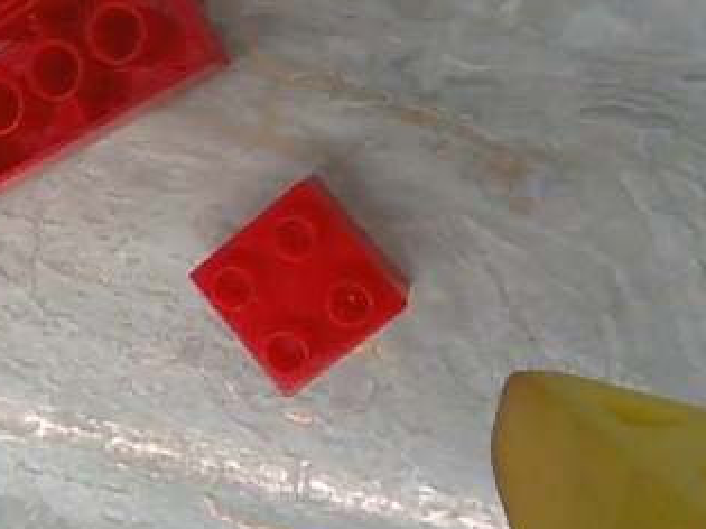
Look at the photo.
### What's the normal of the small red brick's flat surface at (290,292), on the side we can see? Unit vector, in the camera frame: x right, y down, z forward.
[-0.07, 0.17, -0.98]

